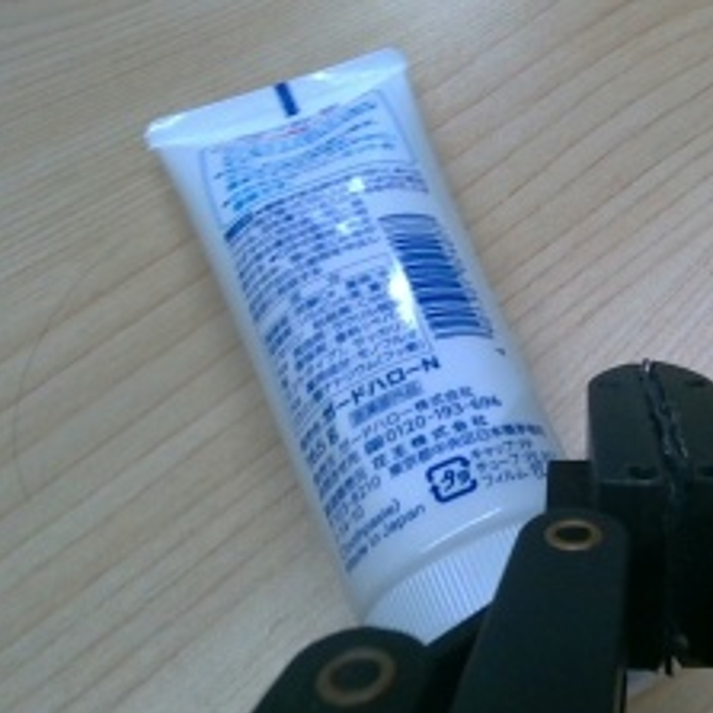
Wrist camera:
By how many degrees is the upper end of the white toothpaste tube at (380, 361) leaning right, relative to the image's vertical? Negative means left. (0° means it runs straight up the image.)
-23
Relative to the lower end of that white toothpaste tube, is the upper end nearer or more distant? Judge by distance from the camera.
More distant
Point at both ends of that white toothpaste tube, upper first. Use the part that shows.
(261, 86) and (488, 610)
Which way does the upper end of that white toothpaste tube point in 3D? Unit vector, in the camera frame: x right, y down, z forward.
[-0.32, -0.80, 0.52]
